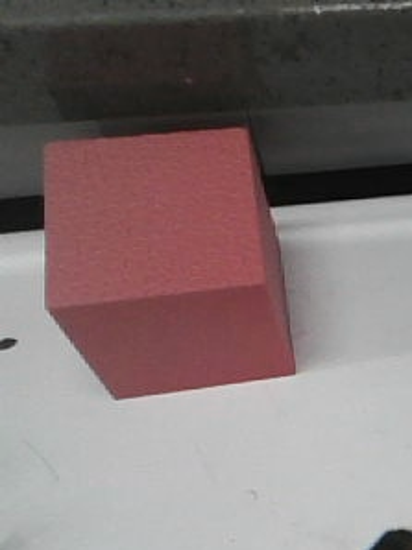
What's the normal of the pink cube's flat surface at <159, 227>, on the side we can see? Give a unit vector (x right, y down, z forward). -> x=-0.21, y=-0.54, z=-0.81
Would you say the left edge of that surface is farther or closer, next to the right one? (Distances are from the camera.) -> Farther.
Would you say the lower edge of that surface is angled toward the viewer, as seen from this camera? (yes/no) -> Yes.
